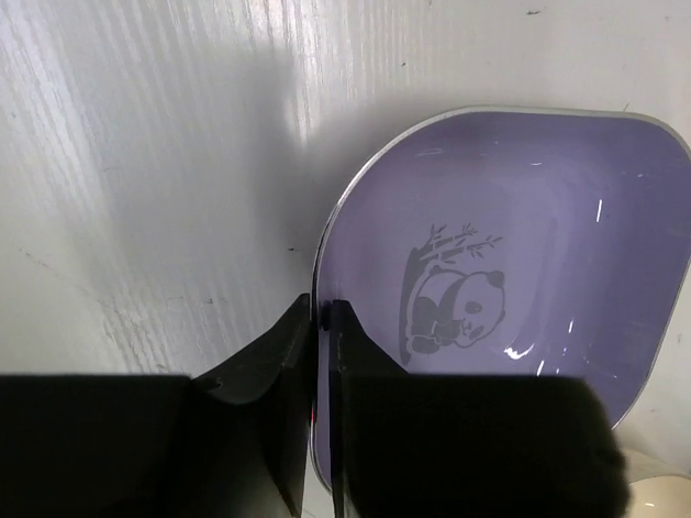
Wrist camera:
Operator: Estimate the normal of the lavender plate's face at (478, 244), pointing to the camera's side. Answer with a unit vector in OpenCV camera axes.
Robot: (0.22, 0.37, -0.90)
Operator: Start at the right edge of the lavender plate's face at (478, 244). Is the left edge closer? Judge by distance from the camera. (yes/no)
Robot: yes
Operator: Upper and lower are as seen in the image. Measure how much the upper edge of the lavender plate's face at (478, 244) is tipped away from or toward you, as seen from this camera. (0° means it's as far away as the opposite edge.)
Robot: toward me by 23 degrees
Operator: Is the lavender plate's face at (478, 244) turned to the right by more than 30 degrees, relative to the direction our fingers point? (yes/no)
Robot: no
